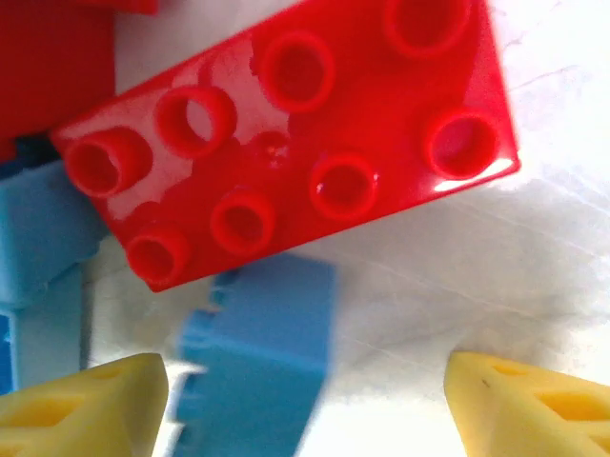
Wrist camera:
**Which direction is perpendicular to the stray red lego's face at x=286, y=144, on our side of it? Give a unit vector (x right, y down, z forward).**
(-0.11, 0.41, -0.90)

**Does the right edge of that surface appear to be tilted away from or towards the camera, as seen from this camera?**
towards the camera

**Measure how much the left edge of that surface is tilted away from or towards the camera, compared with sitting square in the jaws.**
7° away from the camera

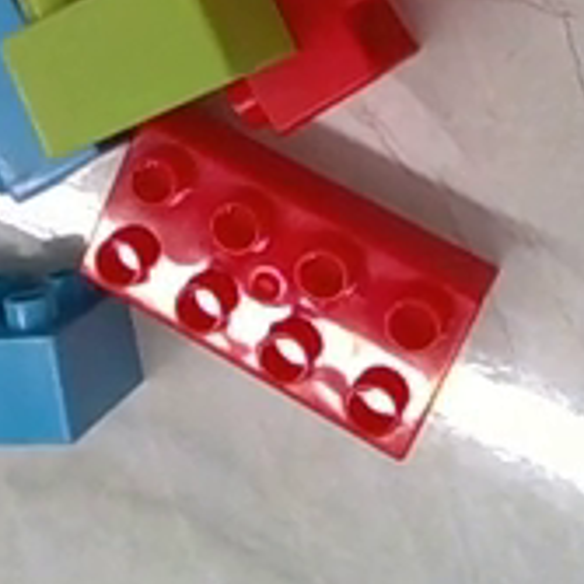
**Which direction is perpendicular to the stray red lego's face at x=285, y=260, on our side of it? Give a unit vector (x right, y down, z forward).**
(-0.29, 0.29, -0.91)

